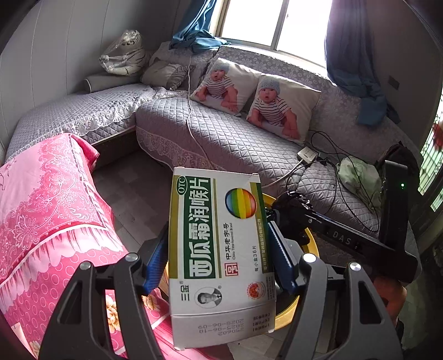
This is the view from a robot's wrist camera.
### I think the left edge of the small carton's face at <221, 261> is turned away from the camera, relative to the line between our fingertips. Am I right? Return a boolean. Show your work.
Normal (right, down, forward): (0.28, -0.50, -0.82)
Line between the fingertips: (1.00, 0.01, 0.01)
Result: False

